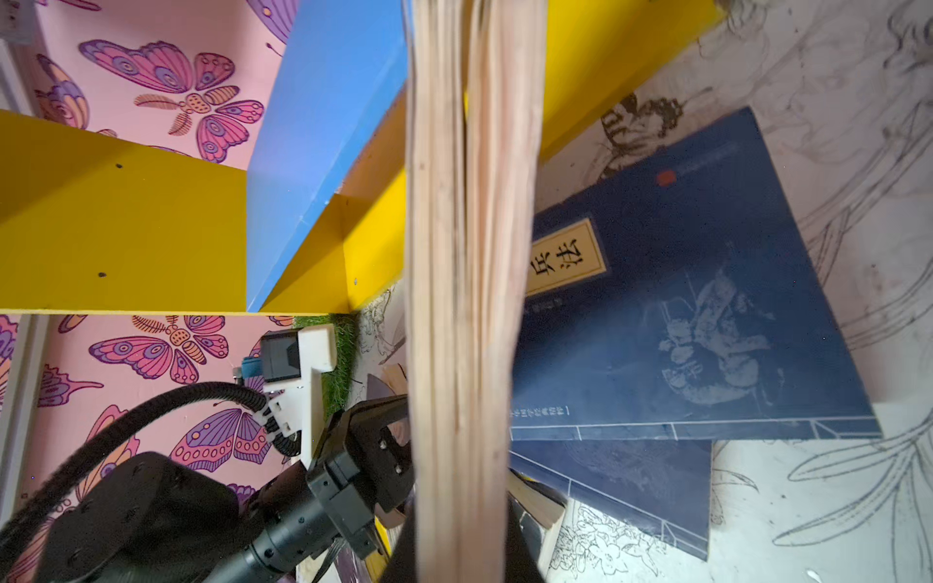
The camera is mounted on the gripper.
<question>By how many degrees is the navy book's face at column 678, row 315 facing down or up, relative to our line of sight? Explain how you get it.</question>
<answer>Normal (right, down, forward): (-0.59, 0.05, -0.80)
Result: 6 degrees down</answer>
